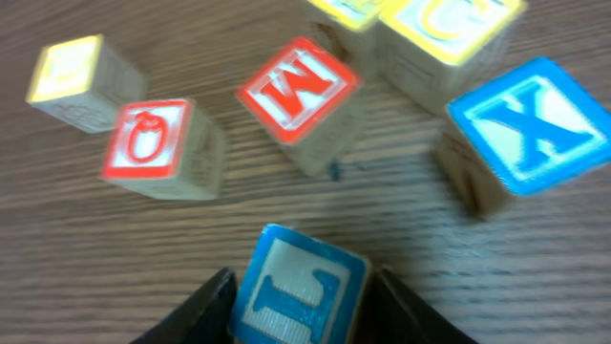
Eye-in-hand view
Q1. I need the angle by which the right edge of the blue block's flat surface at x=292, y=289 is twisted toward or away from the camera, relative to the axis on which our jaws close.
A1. Toward the camera by 12 deg

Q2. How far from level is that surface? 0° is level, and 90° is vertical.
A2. 3 deg

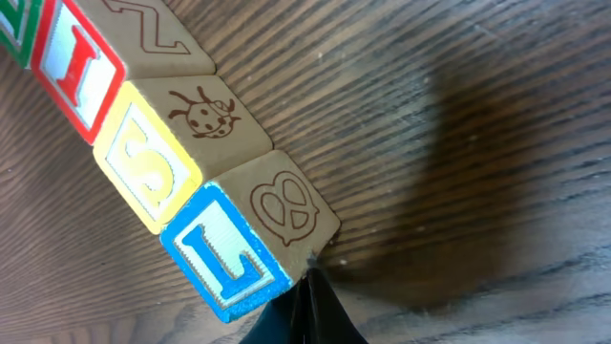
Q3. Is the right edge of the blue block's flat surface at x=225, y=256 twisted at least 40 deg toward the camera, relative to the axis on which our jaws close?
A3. No

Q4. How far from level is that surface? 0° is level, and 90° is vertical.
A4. 3 deg

